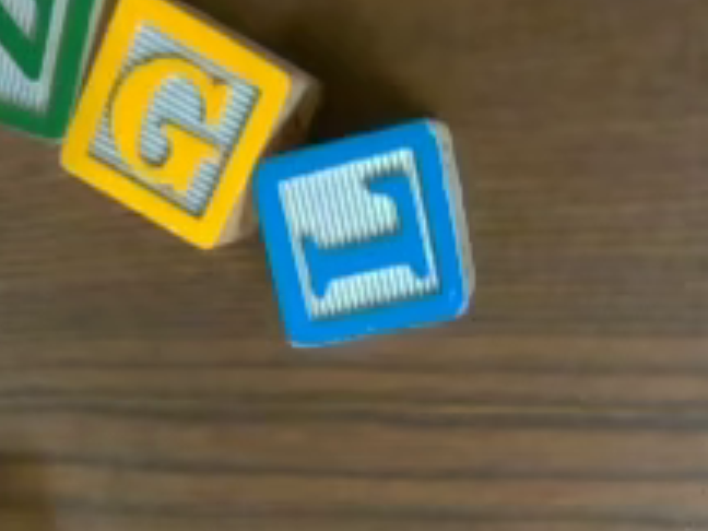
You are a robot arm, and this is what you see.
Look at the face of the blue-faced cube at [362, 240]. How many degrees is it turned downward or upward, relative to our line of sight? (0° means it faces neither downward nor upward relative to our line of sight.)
downward by 5°

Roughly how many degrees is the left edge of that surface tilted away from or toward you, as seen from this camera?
away from me by 7°

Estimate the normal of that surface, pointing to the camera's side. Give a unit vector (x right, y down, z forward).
x=-0.14, y=0.10, z=-0.99

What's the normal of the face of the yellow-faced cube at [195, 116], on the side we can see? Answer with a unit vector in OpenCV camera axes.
x=-0.13, y=0.11, z=-0.98

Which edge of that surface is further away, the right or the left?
the left edge

